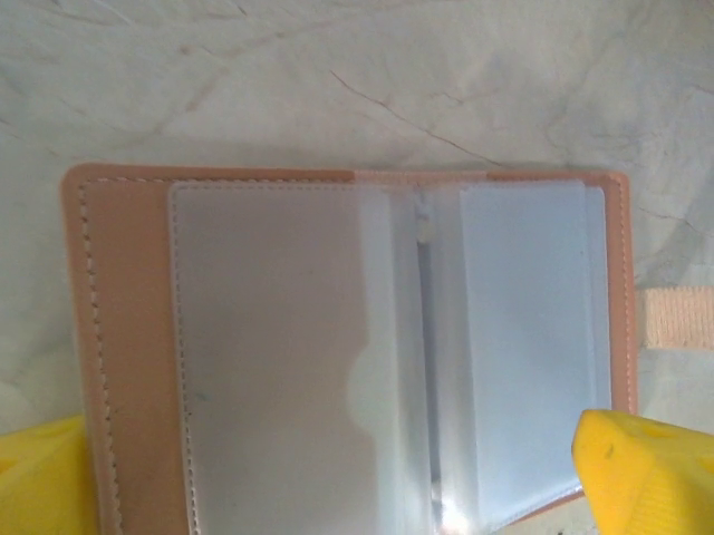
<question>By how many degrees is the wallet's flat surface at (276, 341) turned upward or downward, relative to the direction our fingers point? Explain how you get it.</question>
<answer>Normal (right, down, forward): x=0.37, y=0.03, z=-0.93
Fingers: x=-0.02, y=-0.44, z=0.90
Result: 24° up</answer>
